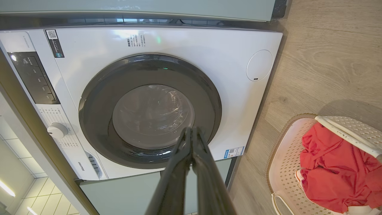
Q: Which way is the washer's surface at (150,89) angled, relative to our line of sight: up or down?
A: down
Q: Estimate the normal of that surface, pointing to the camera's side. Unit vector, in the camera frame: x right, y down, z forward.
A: (0.21, 0.50, -0.84)
